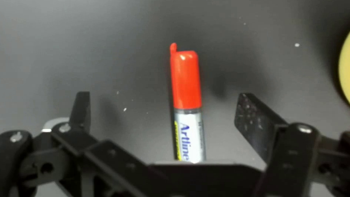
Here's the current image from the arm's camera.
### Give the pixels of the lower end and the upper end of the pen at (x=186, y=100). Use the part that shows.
(x=191, y=162) and (x=182, y=42)

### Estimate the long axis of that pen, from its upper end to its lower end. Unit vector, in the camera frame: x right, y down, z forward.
[0.06, 0.99, 0.15]

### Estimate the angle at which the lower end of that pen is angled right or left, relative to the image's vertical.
Right by 4 degrees.

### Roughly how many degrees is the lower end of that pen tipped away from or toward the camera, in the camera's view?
Away by 10 degrees.

